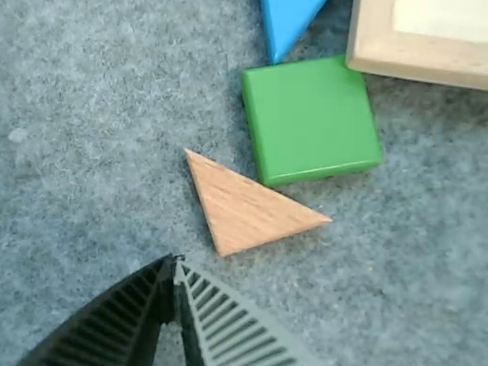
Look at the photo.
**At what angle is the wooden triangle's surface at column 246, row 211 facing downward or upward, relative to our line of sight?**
Upward by 3 deg

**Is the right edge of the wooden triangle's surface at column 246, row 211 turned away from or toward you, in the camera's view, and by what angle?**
Away from me by 4 deg

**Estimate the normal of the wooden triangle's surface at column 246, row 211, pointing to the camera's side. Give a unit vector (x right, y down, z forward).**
(0.06, -0.12, -0.99)

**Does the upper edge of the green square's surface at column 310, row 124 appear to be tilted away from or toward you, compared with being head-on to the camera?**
Away from me

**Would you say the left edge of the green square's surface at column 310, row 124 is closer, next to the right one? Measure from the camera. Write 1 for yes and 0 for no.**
1

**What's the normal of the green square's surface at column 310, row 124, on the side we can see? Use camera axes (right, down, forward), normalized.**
(0.10, -0.14, -0.99)

